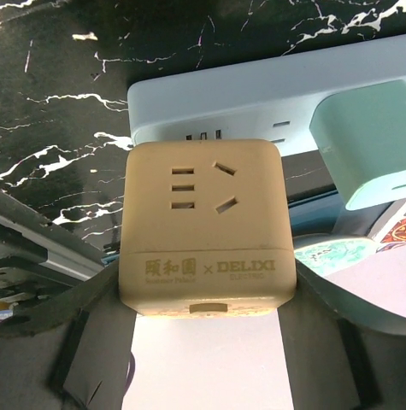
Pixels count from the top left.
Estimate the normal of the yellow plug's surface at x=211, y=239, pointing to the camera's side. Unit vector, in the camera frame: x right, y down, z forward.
[-0.01, -0.38, -0.93]
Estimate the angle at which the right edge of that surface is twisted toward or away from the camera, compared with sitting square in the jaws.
1° away from the camera
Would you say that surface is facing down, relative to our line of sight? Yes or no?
no
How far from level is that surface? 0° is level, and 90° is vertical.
86°
